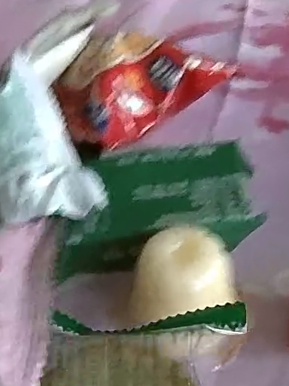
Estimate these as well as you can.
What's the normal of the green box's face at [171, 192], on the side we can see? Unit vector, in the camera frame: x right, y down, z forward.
(-0.10, -0.63, -0.77)

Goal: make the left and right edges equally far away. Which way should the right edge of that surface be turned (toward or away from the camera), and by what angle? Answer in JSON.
{"turn": "away", "degrees": 4}

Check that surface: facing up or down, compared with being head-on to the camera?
Up.

